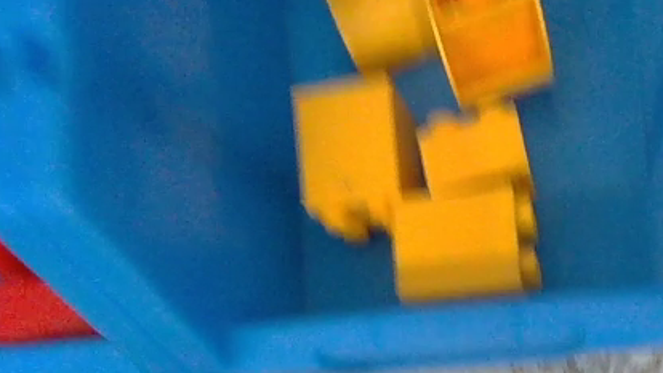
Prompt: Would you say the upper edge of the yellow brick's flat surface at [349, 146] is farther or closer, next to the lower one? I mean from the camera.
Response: farther

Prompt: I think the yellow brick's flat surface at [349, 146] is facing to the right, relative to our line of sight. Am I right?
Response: nope

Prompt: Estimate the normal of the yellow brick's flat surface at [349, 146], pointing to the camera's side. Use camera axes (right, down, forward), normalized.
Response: (-0.37, -0.30, -0.88)

